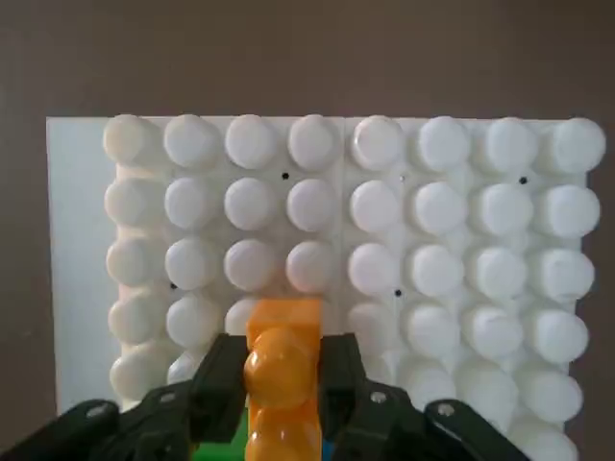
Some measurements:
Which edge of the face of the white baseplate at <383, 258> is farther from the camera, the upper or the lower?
lower
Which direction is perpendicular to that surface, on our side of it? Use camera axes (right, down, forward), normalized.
(-0.07, 0.08, -0.99)
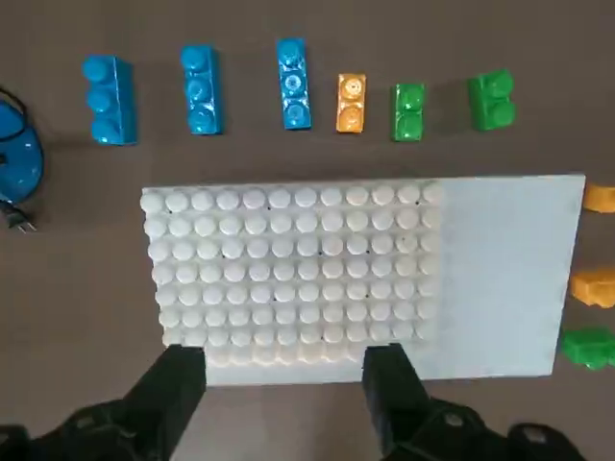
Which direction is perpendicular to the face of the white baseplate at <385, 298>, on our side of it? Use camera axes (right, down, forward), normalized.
(0.06, 0.24, -0.97)
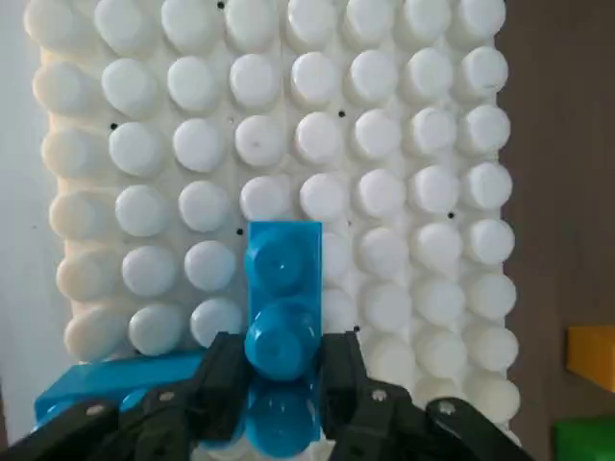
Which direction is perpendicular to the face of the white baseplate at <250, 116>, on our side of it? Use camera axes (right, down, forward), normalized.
(0.09, 0.05, -0.99)
